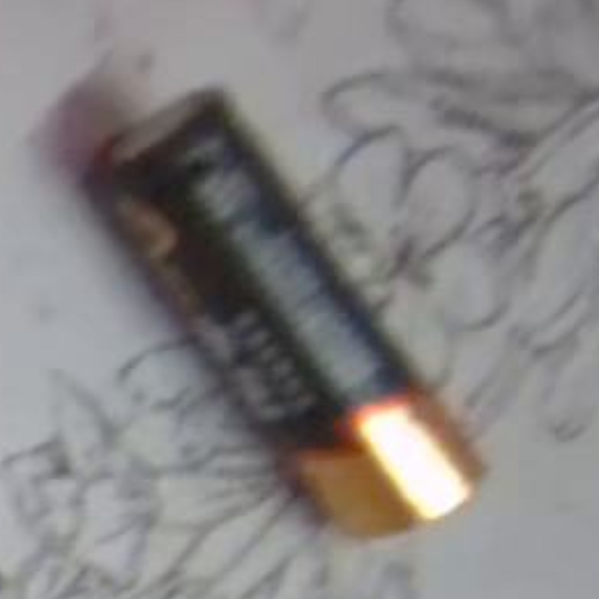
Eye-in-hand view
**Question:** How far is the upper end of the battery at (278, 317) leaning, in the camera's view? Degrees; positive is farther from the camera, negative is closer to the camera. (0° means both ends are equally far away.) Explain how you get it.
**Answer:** Ends: upper (136, 119); lower (427, 524)
Axis, lower to upper (right, down, forward): [-0.49, -0.79, -0.36]
Result: -21

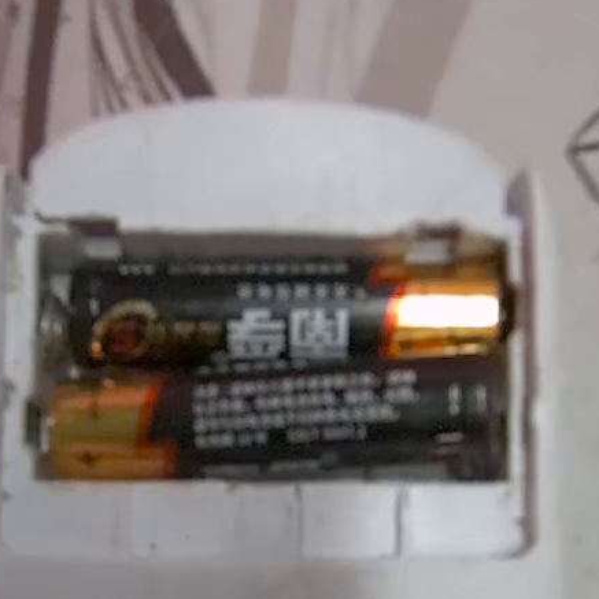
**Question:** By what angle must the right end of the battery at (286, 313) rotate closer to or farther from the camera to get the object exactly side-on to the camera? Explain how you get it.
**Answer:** Ends: right (509, 312); left (66, 314)
Axis, left to right (right, down, forward): [1.00, 0.00, -0.02]
Result: Turn it farther from the camera by 2°.

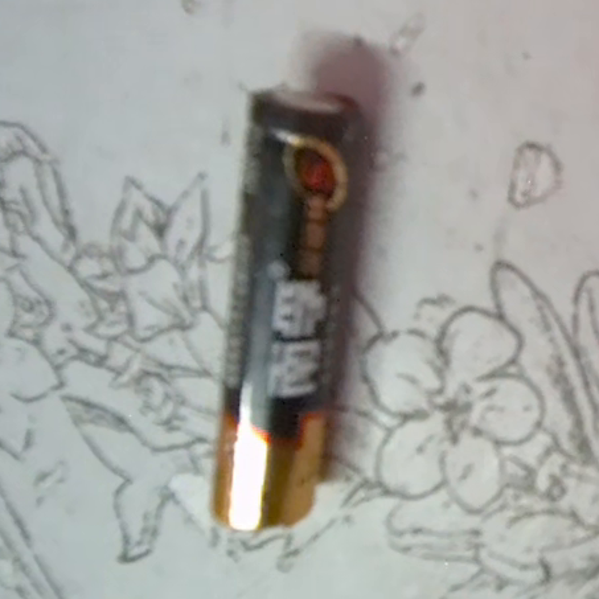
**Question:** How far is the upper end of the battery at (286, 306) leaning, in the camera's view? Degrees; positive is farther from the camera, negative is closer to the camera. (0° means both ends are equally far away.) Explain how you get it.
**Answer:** Ends: upper (302, 90); lower (269, 531)
Axis, lower to upper (right, down, forward): [0.05, -0.93, -0.37]
Result: -23

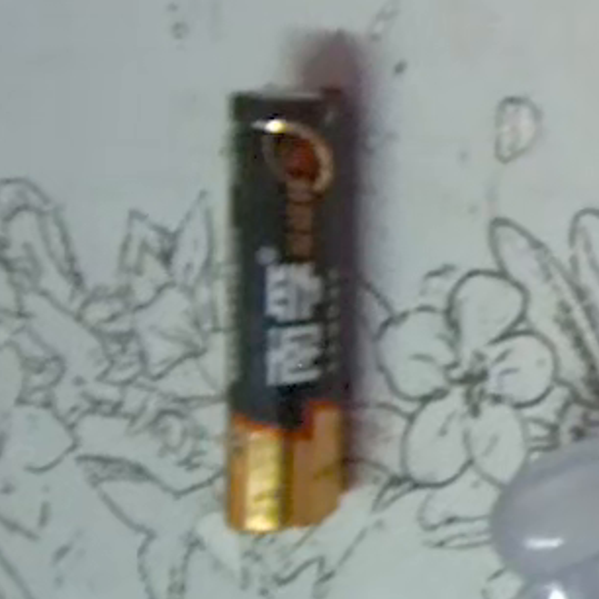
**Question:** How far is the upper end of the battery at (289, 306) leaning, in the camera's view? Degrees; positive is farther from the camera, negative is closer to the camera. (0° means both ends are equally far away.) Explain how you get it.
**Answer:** Ends: upper (295, 90); lower (283, 530)
Axis, lower to upper (right, down, forward): [-0.01, -0.98, -0.20]
Result: -12

